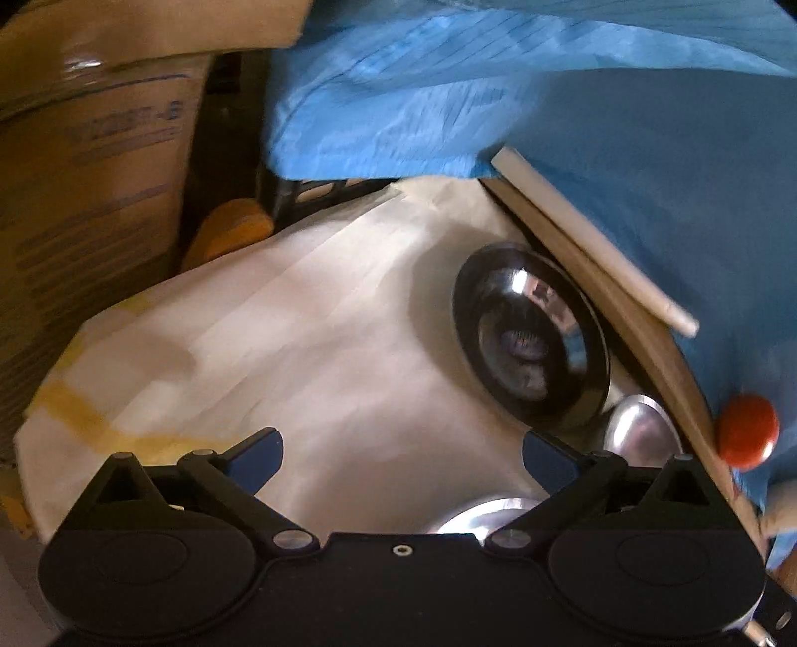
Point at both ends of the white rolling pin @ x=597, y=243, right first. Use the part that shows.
x=688, y=343 and x=494, y=157

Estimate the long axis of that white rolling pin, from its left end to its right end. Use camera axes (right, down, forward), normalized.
[0.80, 0.59, 0.02]

